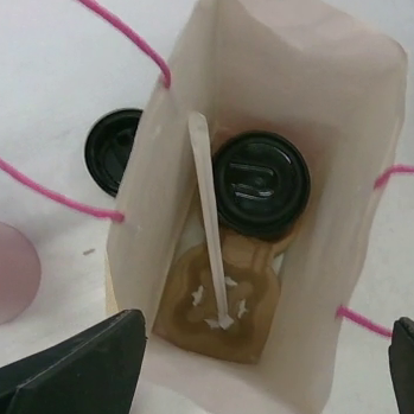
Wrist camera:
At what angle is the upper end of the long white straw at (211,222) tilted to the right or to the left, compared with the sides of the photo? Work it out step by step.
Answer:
Ends: upper (196,111); lower (225,328)
Result: 8° to the left.
